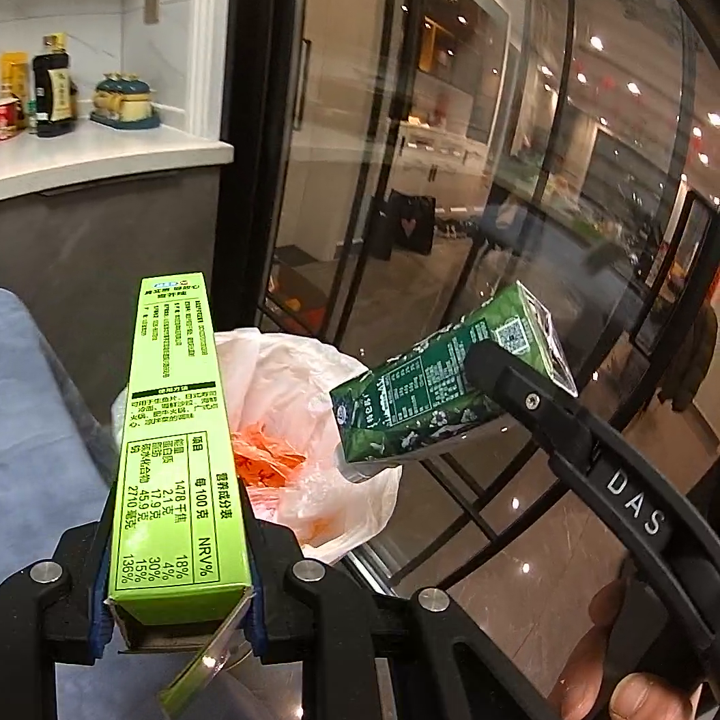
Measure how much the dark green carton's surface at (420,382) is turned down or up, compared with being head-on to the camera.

5 degrees up

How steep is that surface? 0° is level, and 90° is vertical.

73 degrees

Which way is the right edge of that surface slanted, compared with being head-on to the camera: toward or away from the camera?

Toward the camera

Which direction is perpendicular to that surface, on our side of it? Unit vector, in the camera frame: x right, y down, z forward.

(-0.65, -0.11, -0.75)

